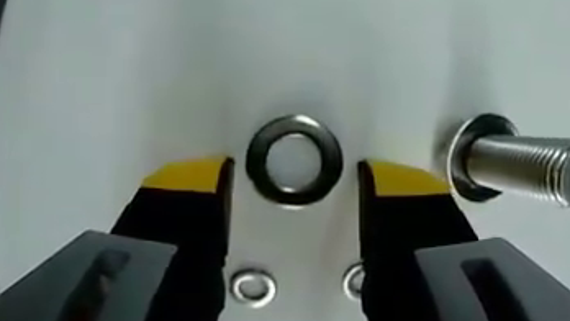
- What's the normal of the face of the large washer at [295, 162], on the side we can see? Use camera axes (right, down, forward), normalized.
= [-0.01, 0.15, -0.99]
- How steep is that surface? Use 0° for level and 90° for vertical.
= 0°
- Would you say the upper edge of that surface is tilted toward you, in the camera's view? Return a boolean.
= True
